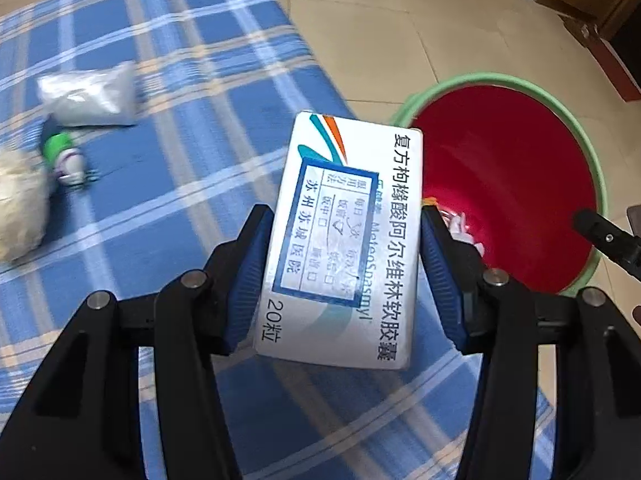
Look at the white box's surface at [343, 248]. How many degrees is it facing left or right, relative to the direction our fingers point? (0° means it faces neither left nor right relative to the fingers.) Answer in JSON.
{"direction": "right", "degrees": 8}

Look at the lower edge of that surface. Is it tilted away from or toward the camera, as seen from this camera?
toward

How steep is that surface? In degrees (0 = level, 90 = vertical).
10°

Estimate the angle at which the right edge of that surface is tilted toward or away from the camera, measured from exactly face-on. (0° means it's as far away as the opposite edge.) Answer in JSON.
{"direction": "away", "degrees": 6}

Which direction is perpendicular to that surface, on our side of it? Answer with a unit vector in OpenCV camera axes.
(0.04, -0.17, -0.99)

